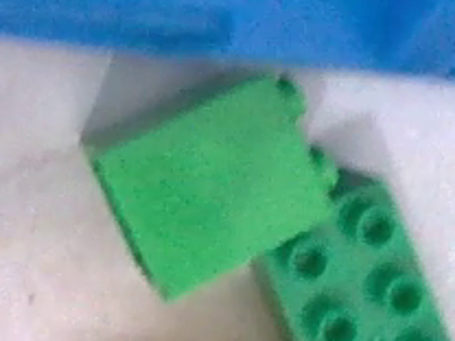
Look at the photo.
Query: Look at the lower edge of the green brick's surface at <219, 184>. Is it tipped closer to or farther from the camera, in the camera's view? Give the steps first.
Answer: Normal (right, down, forward): (0.23, 0.15, -0.96)
Result: farther from the camera
